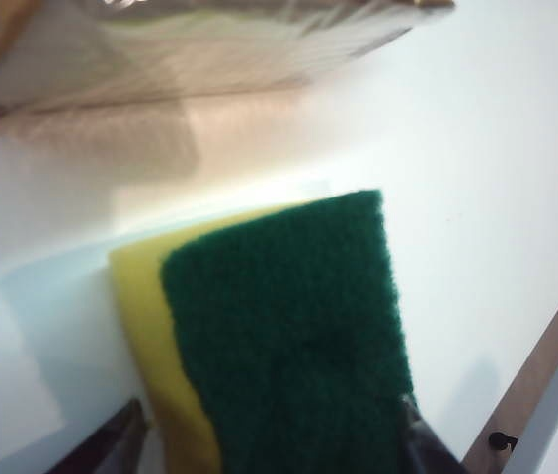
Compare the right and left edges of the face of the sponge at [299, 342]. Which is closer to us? Left
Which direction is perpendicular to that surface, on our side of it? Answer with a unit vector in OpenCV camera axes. x=0.48, y=-0.01, z=-0.88
